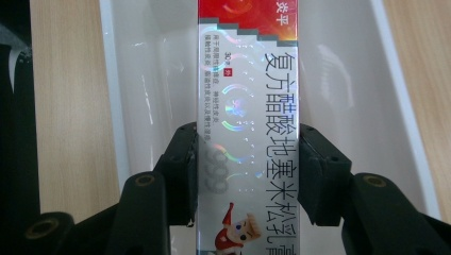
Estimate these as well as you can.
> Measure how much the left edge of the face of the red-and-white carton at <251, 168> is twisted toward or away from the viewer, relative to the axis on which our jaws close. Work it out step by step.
Normal (right, down, forward): (-0.01, -0.07, -1.00)
Line between the fingertips: (1.00, 0.01, 0.01)
Result: 1° away
